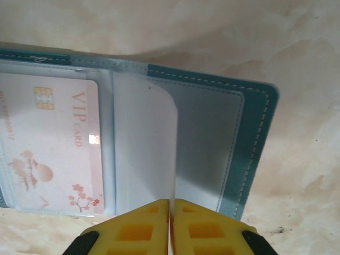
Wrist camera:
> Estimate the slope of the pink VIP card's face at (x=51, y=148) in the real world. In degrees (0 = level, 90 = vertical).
2°.
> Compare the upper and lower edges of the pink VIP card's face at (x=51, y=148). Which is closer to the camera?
Upper.
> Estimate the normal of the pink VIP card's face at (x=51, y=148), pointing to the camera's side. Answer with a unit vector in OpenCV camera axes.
(0.00, 0.41, -0.91)
